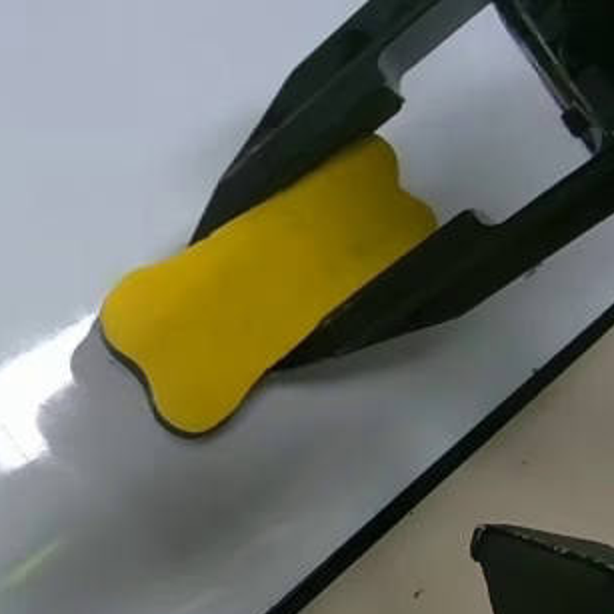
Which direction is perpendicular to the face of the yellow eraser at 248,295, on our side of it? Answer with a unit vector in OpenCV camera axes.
[0.27, -0.20, -0.94]
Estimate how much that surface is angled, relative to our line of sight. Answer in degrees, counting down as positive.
-13
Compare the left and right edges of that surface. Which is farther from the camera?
The right edge.
